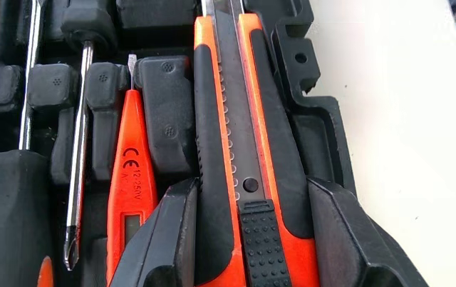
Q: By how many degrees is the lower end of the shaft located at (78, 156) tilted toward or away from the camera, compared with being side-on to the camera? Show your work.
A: Ends: lower (70, 270); upper (87, 41)
Axis, upper to lower (right, down, forward): (0.08, 0.93, -0.37)
Result: 22 degrees toward.
